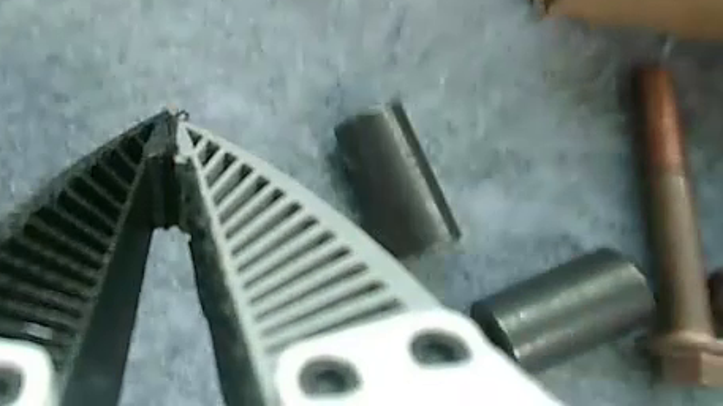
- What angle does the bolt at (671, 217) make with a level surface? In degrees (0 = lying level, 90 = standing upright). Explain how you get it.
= Ends: upper (649, 63); lower (691, 385)
Axis, lower to upper (right, down, forward): [0.07, -0.97, 0.25]
Up: [0.16, -0.16, -0.97]
Result: 4 degrees
